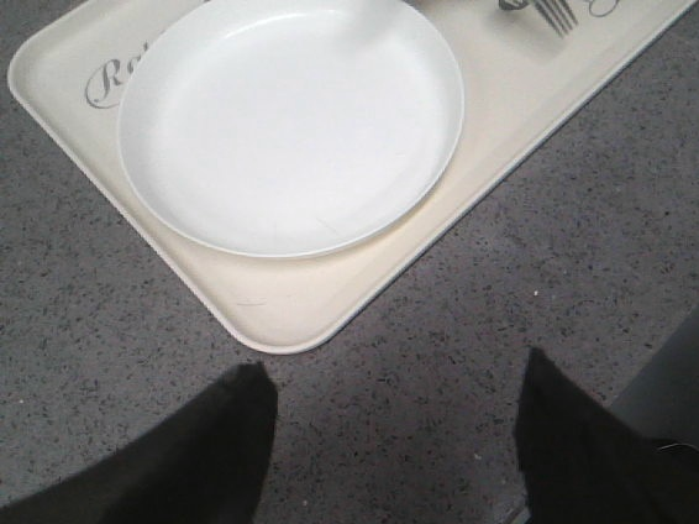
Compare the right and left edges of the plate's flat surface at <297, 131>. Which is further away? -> The left edge.
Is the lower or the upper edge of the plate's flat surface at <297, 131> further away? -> The upper edge.
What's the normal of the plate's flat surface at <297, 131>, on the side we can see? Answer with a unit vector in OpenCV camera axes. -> [-0.12, -0.43, -0.89]
